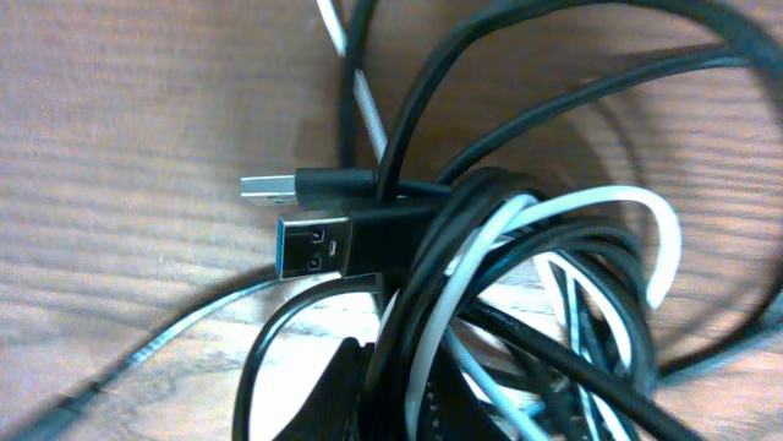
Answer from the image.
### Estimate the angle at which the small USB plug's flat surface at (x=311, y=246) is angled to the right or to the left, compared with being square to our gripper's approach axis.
25 degrees right

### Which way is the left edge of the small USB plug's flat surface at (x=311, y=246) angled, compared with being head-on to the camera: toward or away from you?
Toward

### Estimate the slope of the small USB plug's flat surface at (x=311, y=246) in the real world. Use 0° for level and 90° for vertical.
29 degrees

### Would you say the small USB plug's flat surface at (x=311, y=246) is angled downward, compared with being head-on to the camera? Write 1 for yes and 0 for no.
1

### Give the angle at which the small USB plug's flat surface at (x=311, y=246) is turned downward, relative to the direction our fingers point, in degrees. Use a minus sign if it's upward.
2

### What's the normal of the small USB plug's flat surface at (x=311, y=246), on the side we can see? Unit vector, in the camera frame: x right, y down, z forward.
[0.41, 0.43, -0.80]

